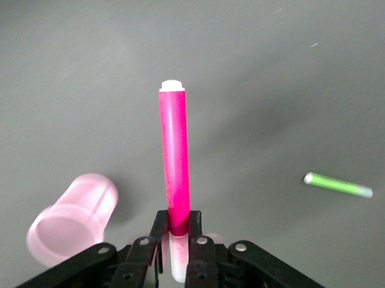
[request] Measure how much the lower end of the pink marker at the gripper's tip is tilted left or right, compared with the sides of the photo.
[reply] 3 deg right.
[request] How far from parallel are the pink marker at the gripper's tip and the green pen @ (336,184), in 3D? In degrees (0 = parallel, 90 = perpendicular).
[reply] 73 deg.
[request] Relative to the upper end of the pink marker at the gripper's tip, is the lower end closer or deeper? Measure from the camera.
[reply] Deeper.
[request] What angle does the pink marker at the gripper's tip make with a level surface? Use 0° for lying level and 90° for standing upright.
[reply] 4 deg.
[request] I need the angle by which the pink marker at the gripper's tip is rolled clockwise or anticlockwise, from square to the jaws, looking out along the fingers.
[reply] 0 deg.
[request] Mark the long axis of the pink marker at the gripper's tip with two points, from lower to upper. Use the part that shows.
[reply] (181,282) and (172,80)
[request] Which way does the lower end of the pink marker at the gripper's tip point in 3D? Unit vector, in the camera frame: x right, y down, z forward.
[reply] [0.03, 0.97, 0.24]
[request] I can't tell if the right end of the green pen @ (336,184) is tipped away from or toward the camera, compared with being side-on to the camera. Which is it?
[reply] Away.
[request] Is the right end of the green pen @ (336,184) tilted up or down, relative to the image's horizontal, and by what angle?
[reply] 14 deg down.
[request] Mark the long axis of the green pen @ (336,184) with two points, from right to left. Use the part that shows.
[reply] (372,194) and (304,176)
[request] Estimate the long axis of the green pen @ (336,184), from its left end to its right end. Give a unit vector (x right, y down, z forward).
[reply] [0.96, 0.24, 0.15]
